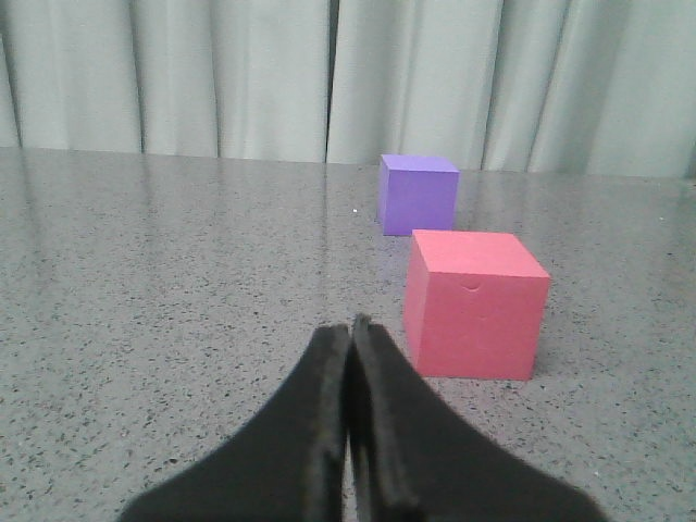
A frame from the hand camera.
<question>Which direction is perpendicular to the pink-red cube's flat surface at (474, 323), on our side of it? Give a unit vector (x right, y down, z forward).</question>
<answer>(-0.02, 0.40, -0.92)</answer>
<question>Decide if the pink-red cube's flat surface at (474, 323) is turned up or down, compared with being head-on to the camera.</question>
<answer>down</answer>
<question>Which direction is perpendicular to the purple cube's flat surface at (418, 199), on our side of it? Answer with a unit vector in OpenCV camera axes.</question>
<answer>(0.03, 0.42, -0.91)</answer>
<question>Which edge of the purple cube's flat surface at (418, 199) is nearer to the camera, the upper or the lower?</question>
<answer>upper</answer>
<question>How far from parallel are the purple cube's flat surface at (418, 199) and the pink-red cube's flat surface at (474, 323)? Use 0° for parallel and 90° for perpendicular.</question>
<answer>3°</answer>
